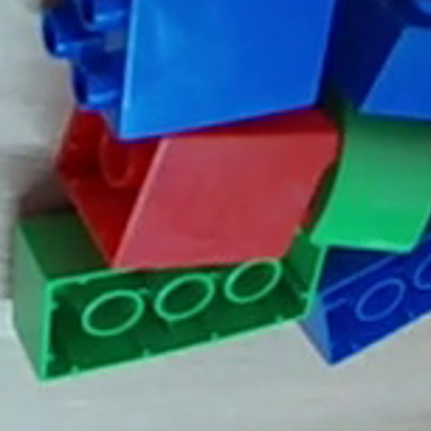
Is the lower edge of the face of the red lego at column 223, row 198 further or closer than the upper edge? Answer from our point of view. Further
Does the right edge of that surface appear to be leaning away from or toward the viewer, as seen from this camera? Away
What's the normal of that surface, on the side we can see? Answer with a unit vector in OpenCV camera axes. (0.43, 0.63, -0.64)
